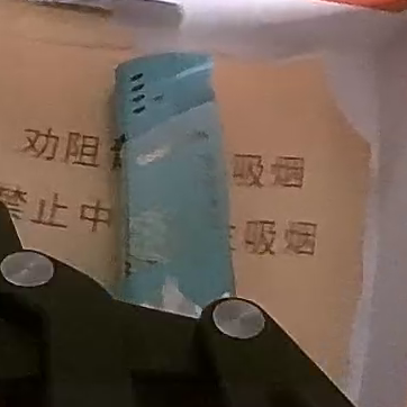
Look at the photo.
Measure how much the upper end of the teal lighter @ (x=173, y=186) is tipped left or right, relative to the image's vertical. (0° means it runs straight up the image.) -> 1 deg left
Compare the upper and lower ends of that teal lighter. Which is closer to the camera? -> The lower end
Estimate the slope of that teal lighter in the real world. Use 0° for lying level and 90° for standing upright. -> 1 deg
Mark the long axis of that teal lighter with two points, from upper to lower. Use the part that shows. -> (x=167, y=53) and (x=171, y=319)
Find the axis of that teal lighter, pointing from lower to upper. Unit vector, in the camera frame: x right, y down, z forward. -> [-0.06, -0.96, 0.26]
